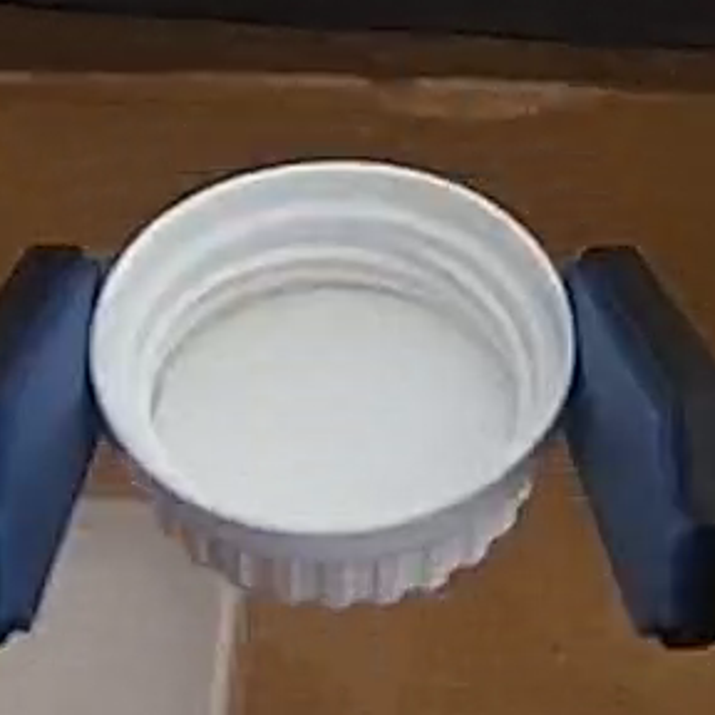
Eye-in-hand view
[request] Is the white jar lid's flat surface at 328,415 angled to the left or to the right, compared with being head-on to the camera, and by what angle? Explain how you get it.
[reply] Normal (right, down, forward): x=-0.03, y=-0.64, z=-0.77
Result: 3° left
